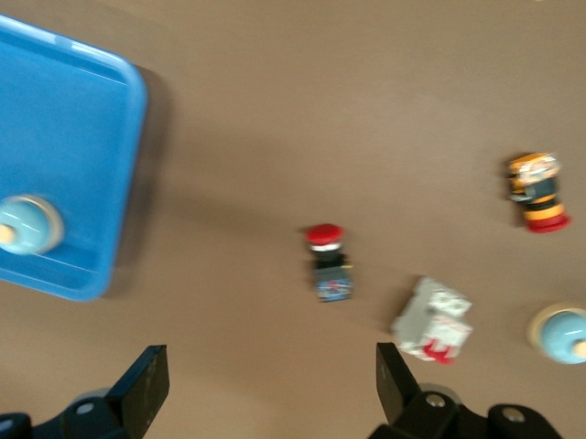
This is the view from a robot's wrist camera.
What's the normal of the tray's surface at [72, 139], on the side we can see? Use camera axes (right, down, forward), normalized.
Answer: x=-0.03, y=0.26, z=-0.97
